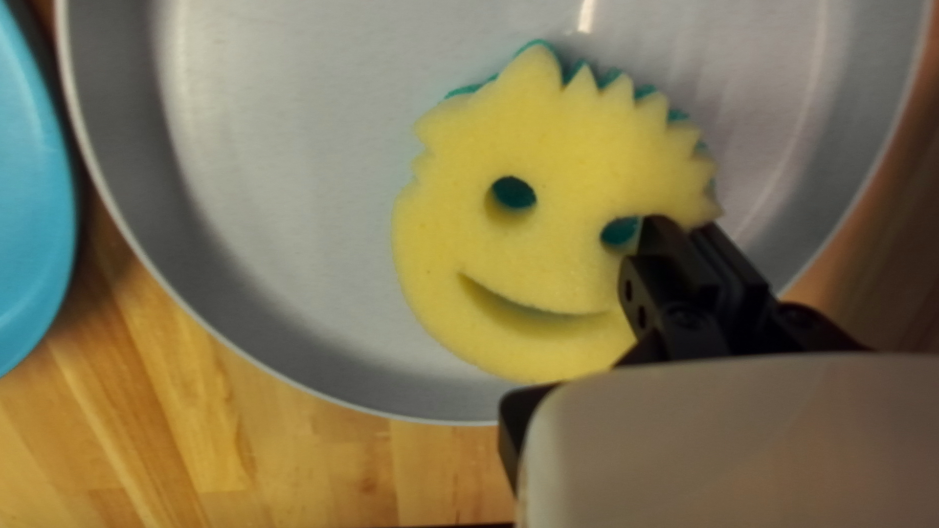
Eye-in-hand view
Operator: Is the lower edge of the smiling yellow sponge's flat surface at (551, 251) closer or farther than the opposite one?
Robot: farther
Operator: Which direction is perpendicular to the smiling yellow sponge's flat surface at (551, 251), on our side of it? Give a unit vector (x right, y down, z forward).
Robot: x=-0.16, y=0.37, z=-0.91
